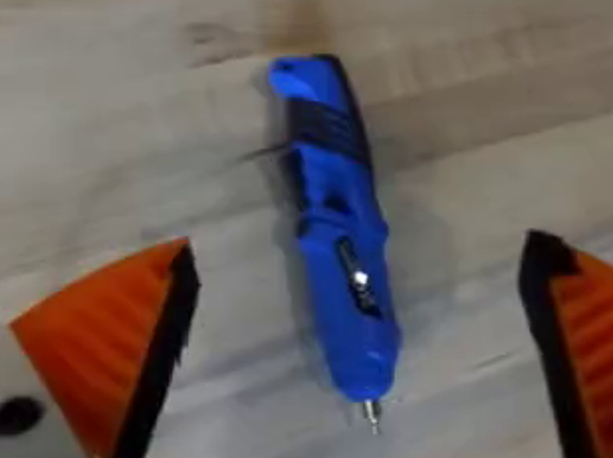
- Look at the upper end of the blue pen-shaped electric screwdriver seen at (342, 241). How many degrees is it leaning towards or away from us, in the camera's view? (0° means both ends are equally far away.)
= 3° away from us
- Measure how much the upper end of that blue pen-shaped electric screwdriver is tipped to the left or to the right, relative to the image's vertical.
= 9° to the left
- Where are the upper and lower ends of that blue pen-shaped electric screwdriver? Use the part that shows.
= (313, 52) and (372, 432)
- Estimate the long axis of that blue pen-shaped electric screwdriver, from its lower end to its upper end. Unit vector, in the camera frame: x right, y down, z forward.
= [-0.15, -0.99, 0.07]
